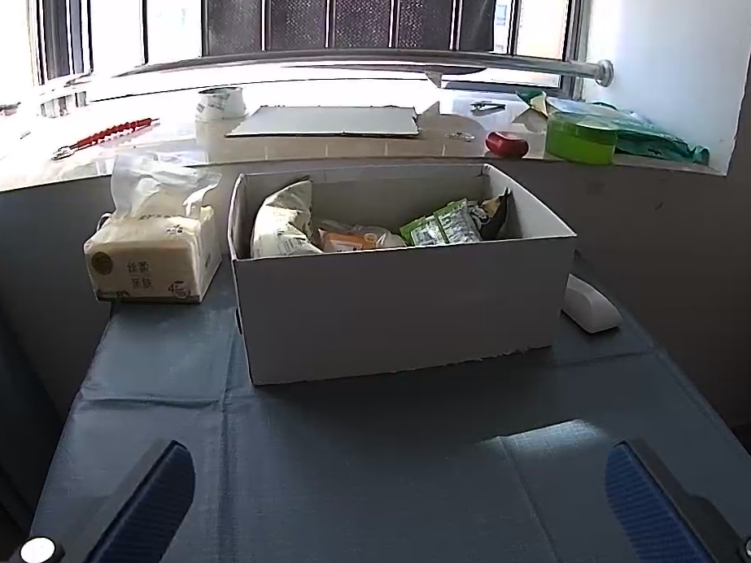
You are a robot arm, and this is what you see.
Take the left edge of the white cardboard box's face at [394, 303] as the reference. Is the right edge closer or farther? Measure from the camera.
Farther.
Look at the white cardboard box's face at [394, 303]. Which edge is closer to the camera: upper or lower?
Upper.
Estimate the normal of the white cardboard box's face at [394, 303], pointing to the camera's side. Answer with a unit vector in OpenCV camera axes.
(0.21, 0.49, -0.85)
